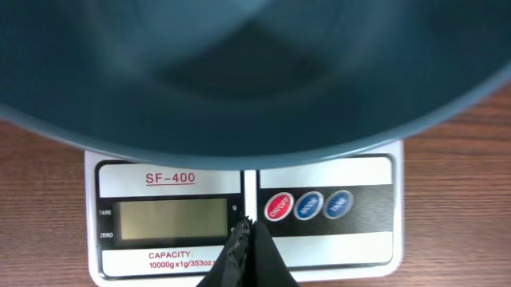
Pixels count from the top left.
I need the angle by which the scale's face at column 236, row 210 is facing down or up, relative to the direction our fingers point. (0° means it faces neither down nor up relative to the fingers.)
25 deg up.
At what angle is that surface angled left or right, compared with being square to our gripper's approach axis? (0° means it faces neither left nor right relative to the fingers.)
4 deg right.
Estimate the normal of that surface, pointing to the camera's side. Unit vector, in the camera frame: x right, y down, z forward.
(0.06, 0.01, -1.00)
